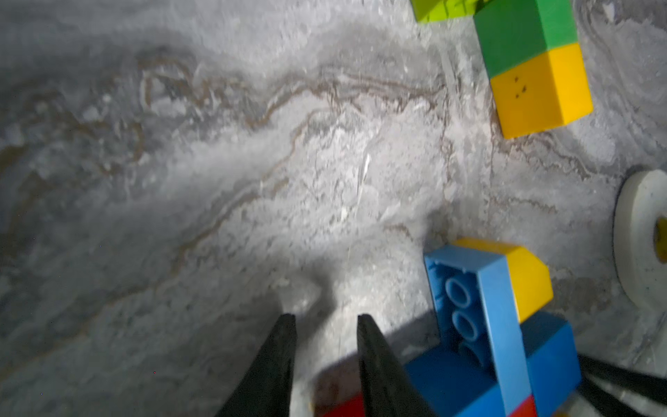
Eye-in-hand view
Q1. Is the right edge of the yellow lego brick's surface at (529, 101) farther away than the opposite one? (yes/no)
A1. no

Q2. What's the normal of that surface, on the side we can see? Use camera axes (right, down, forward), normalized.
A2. (-0.86, 0.36, -0.36)

